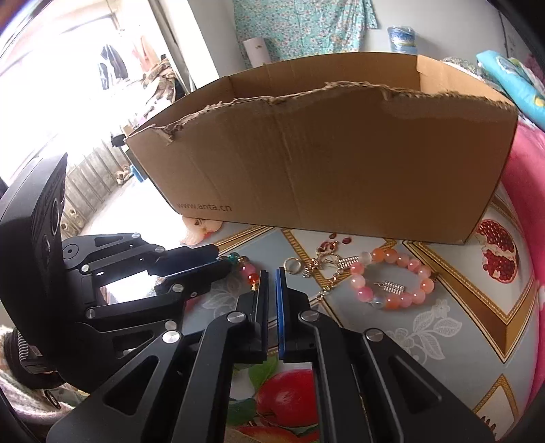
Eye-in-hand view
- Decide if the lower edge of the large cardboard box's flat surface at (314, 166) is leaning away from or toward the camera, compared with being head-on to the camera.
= Away from the camera
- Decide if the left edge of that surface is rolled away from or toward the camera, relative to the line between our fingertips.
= Away from the camera
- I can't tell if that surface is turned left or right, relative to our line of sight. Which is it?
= Left
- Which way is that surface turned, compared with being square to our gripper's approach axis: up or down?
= Down
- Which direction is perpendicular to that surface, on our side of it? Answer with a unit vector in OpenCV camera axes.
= x=-0.33, y=0.77, z=-0.54
